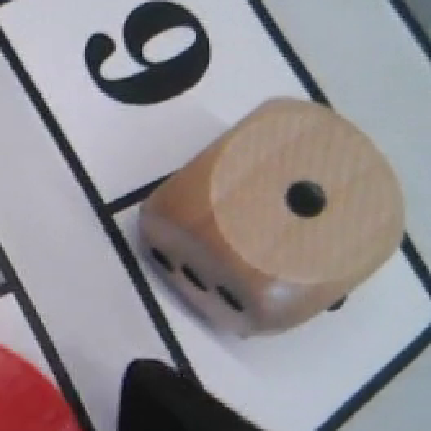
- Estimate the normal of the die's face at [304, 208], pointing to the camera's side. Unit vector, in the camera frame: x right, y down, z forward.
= (0.30, -0.21, -0.93)
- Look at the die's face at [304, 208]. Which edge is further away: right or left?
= The right edge.
